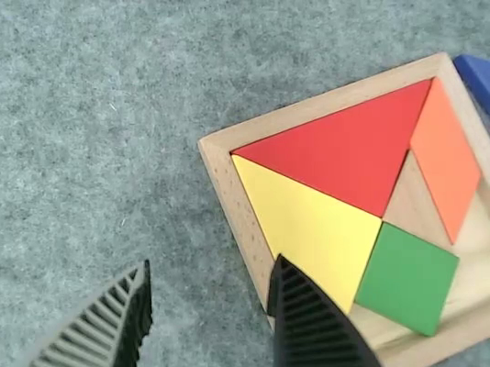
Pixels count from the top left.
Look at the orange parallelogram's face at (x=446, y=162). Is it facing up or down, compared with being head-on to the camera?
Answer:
Up.
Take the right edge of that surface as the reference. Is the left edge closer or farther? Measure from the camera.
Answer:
Closer.
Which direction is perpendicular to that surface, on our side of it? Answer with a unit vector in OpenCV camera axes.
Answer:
[0.19, -0.18, -0.96]
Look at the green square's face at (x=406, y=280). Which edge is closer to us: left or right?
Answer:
The left edge.
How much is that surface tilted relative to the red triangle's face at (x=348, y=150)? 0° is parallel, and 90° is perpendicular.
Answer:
0 degrees.
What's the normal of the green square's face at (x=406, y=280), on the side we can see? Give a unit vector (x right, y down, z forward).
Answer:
[0.18, -0.19, -0.96]
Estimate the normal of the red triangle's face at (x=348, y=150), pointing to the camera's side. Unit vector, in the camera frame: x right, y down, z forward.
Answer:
[0.18, -0.20, -0.96]
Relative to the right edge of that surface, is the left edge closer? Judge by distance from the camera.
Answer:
Yes.
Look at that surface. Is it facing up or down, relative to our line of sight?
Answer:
Up.
